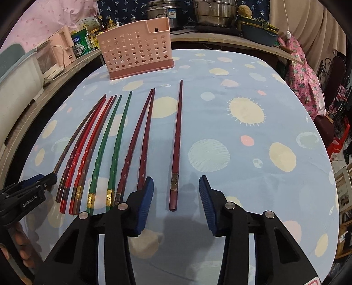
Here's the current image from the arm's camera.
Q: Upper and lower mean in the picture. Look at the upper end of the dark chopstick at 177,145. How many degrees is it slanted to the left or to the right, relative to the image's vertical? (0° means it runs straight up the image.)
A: 4 degrees to the right
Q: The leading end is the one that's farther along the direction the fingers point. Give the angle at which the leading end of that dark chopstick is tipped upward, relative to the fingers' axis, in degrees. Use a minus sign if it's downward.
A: 40
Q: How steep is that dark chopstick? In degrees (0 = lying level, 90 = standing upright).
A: 0 degrees
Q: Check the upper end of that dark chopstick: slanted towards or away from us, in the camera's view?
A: away from us
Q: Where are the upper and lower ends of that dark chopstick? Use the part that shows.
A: 181,79 and 172,211
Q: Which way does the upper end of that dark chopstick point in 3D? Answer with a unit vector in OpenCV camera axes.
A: x=0.06, y=-0.80, z=0.59
